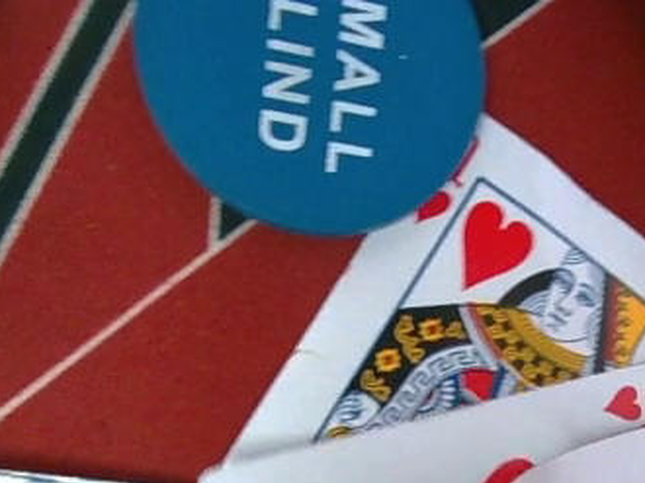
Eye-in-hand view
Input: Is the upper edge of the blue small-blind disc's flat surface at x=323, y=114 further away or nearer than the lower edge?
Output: Further away
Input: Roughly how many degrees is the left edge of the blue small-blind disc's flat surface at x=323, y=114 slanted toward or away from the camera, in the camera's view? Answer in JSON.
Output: {"direction": "toward", "degrees": 4}
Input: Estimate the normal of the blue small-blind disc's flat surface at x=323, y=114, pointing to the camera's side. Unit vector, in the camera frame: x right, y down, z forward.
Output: x=0.06, y=-0.14, z=-0.99
